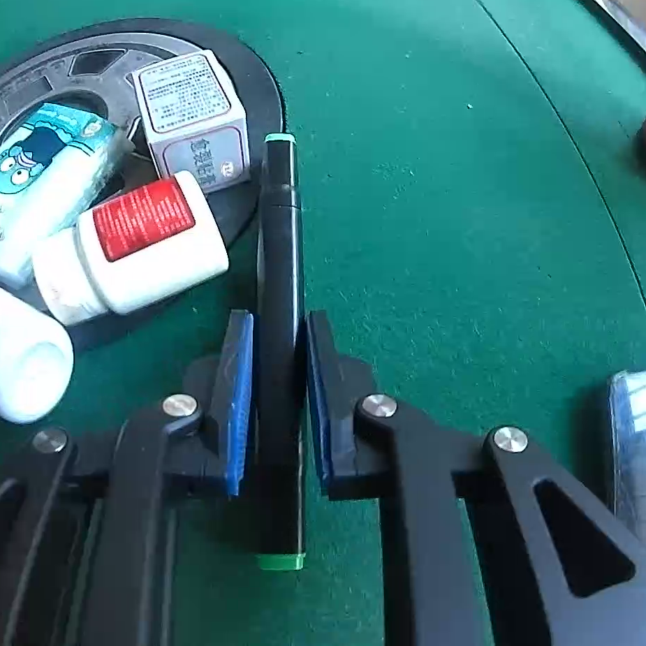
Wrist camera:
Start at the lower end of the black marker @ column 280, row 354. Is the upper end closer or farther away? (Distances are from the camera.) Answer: farther away
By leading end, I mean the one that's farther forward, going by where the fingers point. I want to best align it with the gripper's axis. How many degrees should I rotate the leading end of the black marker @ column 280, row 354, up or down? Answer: turn it down by 39°
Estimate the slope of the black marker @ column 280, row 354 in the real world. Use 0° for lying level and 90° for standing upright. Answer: 0°
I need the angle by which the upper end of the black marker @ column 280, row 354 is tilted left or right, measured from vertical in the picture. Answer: 0°
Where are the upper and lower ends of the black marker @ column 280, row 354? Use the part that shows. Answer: column 279, row 133 and column 280, row 570
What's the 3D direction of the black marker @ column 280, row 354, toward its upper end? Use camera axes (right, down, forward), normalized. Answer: [-0.05, -0.93, 0.36]
